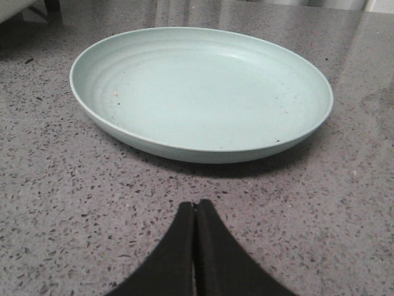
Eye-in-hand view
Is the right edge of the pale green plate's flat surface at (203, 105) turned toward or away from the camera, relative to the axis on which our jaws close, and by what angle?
6 degrees away.

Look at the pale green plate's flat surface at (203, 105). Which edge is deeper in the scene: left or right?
Right.

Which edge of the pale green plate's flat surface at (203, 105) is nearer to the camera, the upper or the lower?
Lower.

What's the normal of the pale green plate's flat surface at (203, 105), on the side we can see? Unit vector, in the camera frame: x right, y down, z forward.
[0.07, -0.75, -0.66]

